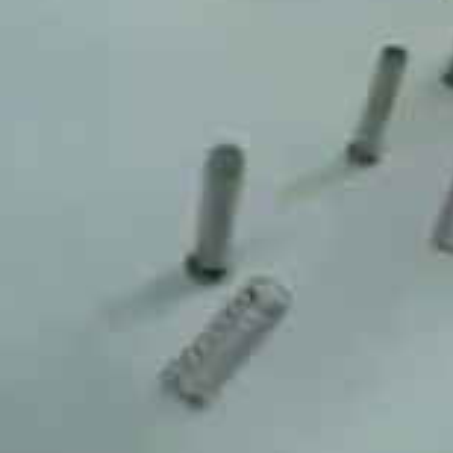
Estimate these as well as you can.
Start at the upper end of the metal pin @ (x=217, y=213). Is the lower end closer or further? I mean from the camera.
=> Further.
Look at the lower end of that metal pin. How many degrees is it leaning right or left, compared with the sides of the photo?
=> Left by 9°.
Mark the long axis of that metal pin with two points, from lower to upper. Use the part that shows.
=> (x=206, y=282) and (x=228, y=144)
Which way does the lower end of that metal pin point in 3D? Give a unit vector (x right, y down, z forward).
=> [-0.12, 0.66, 0.74]
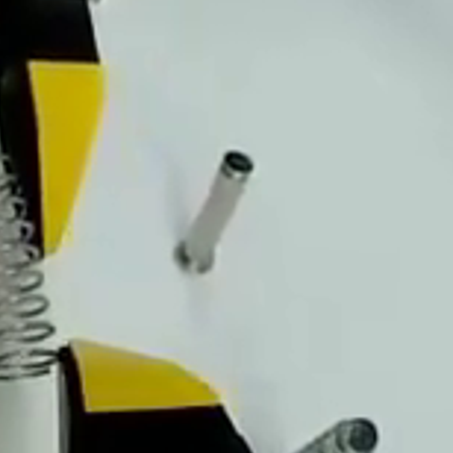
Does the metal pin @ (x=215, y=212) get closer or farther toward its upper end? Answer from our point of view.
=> Closer.
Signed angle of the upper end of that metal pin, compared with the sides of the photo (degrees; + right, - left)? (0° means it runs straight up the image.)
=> 25
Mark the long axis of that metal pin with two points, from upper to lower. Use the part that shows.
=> (x=242, y=154) and (x=187, y=269)
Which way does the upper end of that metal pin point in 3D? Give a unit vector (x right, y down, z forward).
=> [0.30, -0.60, -0.74]
